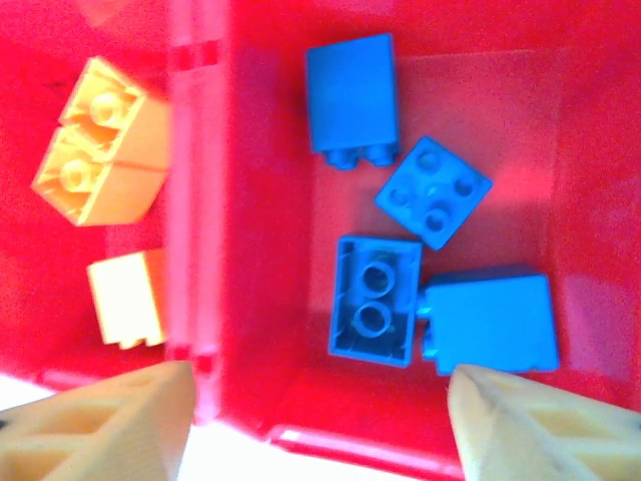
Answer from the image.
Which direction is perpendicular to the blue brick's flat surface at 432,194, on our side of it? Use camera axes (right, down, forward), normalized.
[-0.28, 0.01, -0.96]

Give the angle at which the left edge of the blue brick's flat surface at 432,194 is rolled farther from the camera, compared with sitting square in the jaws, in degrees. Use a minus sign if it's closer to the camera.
16

